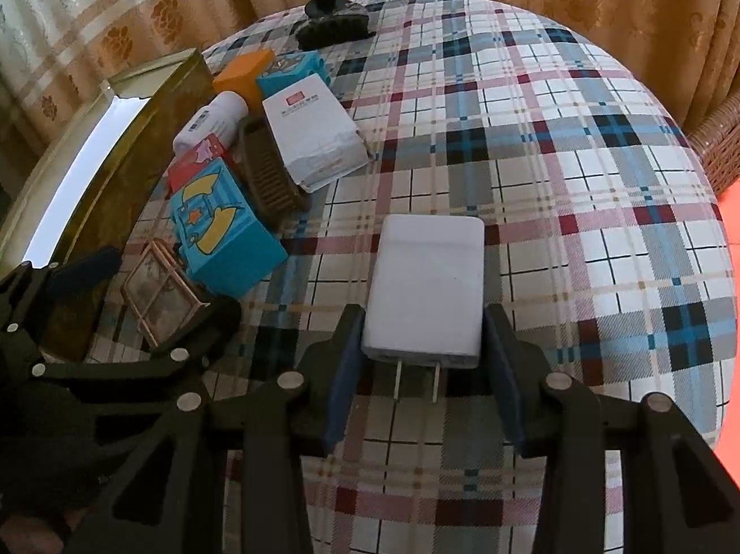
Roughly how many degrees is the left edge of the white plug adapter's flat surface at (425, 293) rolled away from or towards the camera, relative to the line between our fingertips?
5 degrees away
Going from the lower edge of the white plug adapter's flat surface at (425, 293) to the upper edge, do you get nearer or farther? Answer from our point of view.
farther
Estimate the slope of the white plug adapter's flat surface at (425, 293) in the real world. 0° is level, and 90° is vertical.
6 degrees
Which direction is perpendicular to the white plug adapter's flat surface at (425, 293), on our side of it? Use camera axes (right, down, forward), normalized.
[-0.21, -0.41, -0.89]
